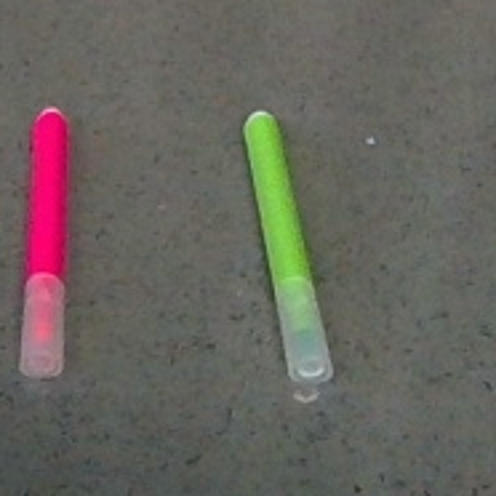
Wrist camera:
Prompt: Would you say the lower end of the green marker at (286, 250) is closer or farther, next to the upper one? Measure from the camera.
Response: closer

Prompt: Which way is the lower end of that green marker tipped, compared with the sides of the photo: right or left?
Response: right

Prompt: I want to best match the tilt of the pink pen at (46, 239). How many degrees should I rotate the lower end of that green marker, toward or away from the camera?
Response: 0 deg

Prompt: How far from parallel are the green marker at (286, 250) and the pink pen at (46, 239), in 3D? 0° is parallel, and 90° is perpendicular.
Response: 2 deg

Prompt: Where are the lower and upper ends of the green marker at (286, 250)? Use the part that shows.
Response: (318, 400) and (257, 112)

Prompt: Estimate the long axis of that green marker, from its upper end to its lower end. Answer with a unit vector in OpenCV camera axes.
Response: x=0.12, y=0.77, z=-0.63

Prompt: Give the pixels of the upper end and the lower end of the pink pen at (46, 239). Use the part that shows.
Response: (53, 110) and (39, 377)

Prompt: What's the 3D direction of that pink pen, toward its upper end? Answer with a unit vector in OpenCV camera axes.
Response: x=-0.09, y=-0.77, z=0.63

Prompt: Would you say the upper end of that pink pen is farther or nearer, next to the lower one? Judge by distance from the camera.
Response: farther

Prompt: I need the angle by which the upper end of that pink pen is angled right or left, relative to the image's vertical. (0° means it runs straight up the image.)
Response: right by 3 deg

